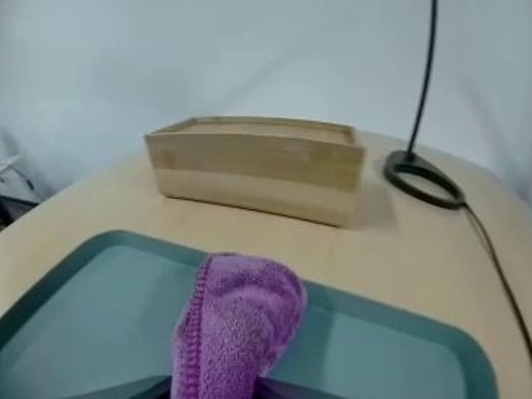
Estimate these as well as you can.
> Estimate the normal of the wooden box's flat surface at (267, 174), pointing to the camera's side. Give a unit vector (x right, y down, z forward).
[-0.26, 0.40, -0.88]
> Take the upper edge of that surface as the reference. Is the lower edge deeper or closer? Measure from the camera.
deeper
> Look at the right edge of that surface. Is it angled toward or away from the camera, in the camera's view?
toward
